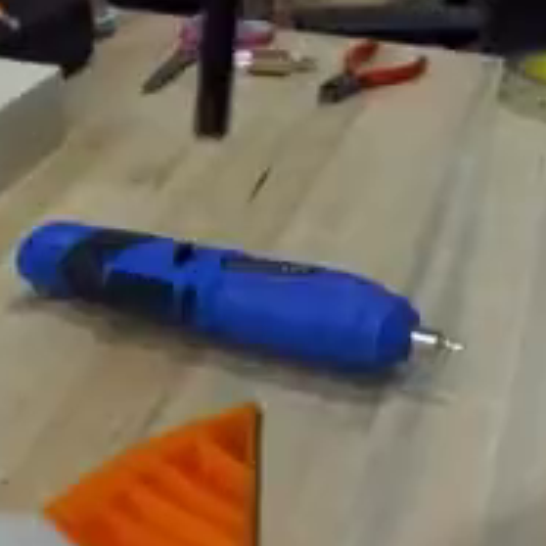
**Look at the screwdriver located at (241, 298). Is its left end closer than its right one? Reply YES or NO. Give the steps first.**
Ends: left (20, 243); right (460, 353)
Axis, right to left (right, down, forward): [-0.91, -0.22, 0.34]
Result: NO

